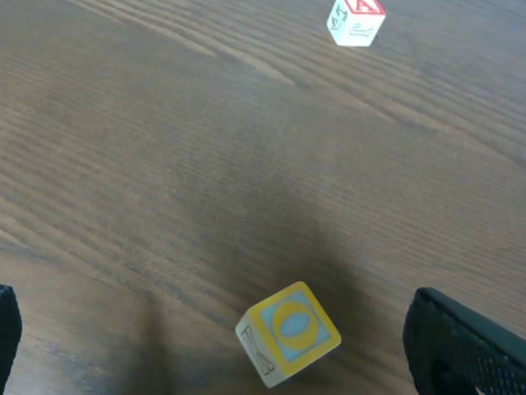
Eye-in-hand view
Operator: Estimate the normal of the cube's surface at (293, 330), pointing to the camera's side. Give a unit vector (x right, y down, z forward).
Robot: x=0.22, y=-0.47, z=-0.86
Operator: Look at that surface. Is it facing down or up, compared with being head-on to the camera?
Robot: Up
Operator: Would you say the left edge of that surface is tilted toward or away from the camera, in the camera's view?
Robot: Toward the camera
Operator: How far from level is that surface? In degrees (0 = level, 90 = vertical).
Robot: 4 degrees
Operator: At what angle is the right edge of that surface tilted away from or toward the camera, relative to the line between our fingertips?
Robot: 6 degrees away from the camera
